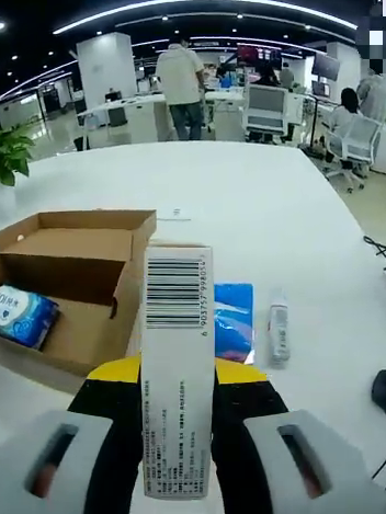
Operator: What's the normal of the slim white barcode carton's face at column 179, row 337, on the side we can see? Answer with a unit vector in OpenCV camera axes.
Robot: x=0.12, y=-0.29, z=-0.95
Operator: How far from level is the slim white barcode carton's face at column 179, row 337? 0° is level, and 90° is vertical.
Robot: 29 degrees
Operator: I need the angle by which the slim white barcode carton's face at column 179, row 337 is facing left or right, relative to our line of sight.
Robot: Right by 4 degrees
